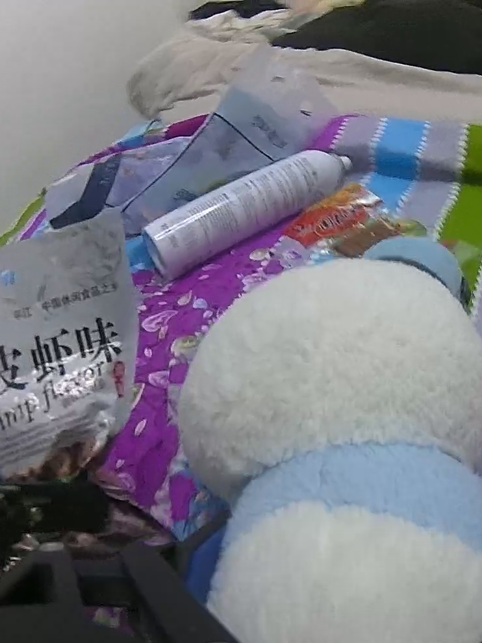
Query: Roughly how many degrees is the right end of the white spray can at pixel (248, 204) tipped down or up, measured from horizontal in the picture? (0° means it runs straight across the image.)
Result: Up by 27 degrees
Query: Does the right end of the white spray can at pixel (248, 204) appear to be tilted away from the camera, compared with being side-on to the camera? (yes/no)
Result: Yes
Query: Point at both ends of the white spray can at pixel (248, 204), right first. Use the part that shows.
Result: (348, 157) and (151, 259)
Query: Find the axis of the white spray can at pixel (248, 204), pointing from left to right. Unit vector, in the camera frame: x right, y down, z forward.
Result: (0.81, -0.52, 0.26)
